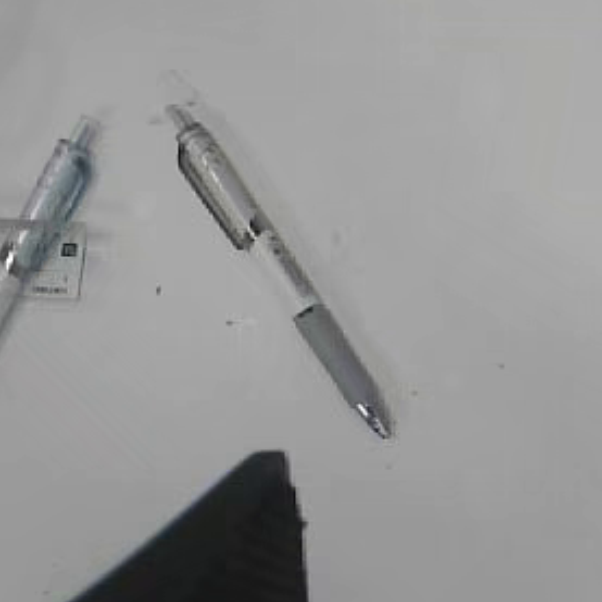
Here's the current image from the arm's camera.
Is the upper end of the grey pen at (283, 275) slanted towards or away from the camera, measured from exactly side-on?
Away from the camera
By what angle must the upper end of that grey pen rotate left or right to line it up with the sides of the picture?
Turn it right by 35°
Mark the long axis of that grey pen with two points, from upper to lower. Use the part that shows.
(165, 108) and (393, 434)
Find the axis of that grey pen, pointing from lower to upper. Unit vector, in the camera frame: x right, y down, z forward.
(-0.55, -0.81, 0.22)
